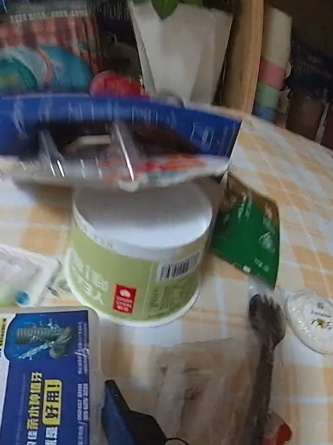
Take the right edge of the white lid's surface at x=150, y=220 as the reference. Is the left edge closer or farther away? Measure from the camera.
Closer.
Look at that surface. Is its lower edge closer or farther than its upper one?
Closer.
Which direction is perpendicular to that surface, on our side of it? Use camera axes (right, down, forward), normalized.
[0.19, -0.62, -0.76]
